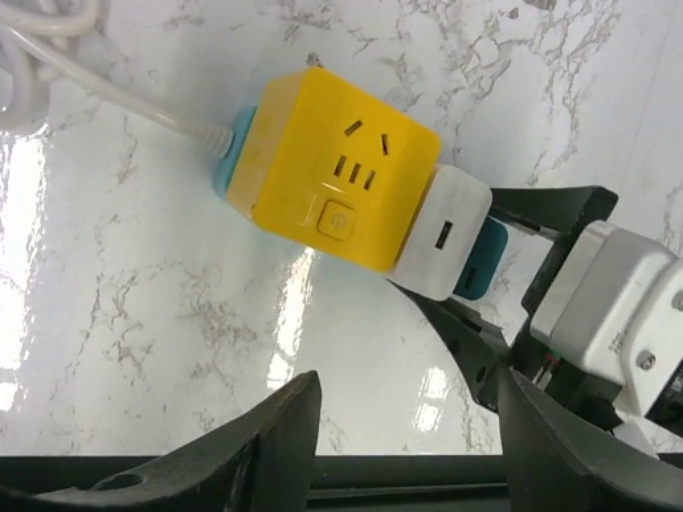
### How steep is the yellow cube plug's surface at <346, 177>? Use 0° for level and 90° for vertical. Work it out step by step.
Normal (right, down, forward): (0.37, 0.20, -0.90)
Up: (0.34, 0.15, -0.93)
Result: 4 degrees

